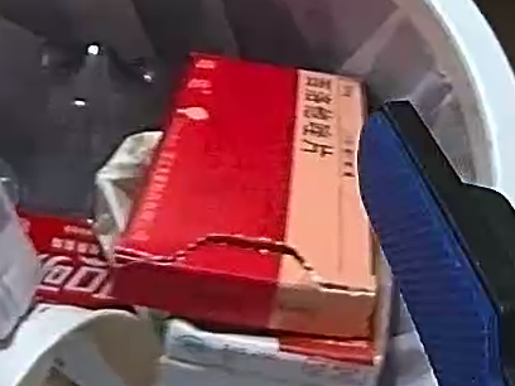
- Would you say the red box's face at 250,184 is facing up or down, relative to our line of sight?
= up
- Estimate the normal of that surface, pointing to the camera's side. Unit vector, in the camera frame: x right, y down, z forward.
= x=0.09, y=-0.80, z=-0.59
